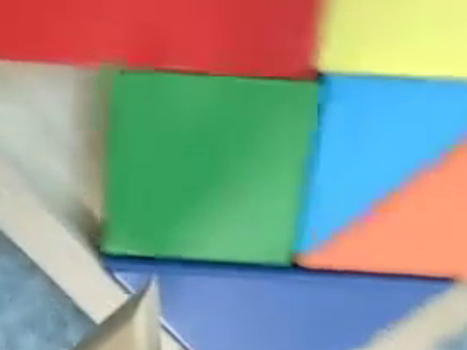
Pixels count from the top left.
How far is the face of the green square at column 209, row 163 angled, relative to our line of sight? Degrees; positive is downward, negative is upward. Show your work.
Normal (right, down, forward): (0.10, 0.35, -0.93)
Result: 20
